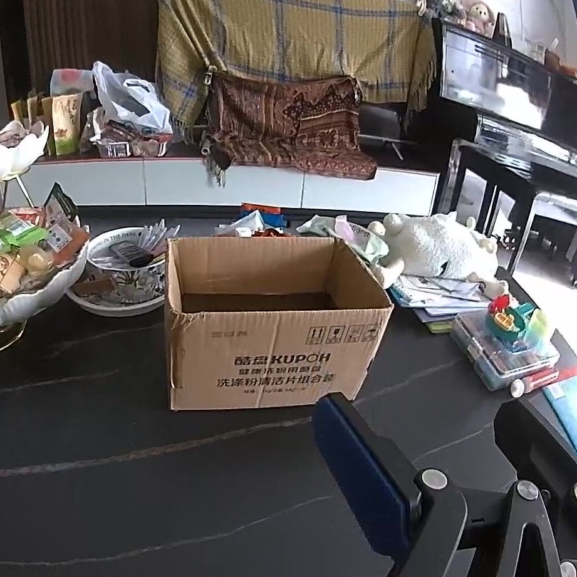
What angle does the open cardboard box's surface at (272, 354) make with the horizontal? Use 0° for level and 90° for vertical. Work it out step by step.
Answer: Normal (right, down, forward): (0.23, 0.59, -0.77)
Up: (0.15, -0.82, -0.55)
Result: 88°.
